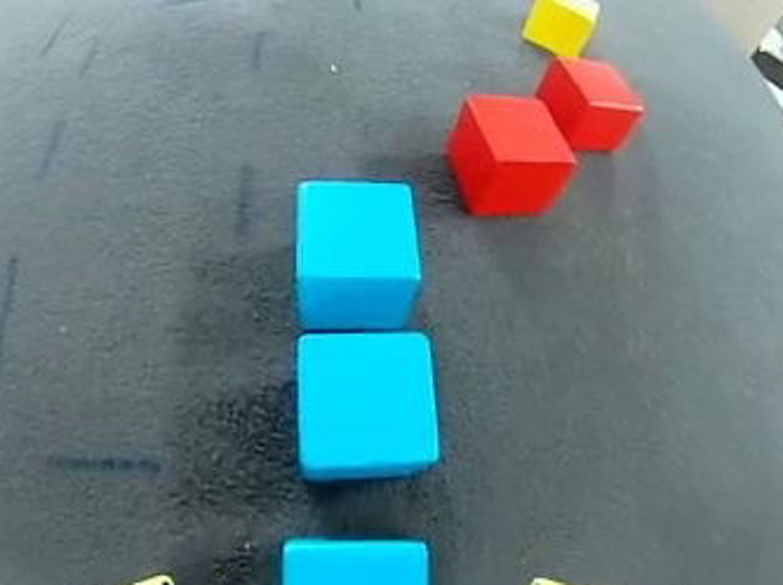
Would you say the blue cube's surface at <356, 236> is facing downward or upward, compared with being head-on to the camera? Upward.
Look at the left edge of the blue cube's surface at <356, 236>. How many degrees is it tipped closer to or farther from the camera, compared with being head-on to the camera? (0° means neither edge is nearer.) Closer to the camera by 6 degrees.
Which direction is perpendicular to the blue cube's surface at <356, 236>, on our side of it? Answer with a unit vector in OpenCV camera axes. (0.15, -0.45, -0.88)
